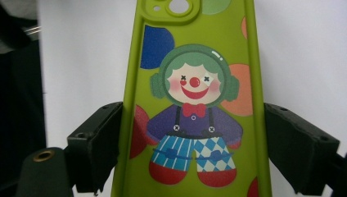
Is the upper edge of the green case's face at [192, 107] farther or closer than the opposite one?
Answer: farther
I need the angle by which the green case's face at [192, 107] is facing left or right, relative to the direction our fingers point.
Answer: left by 3°
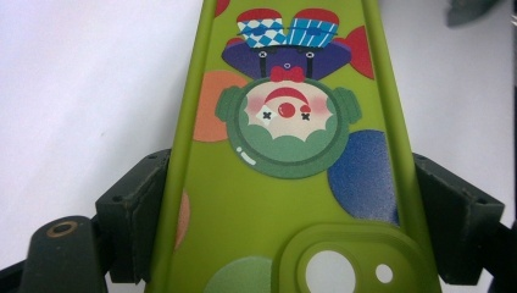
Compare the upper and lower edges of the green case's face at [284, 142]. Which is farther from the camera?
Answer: upper
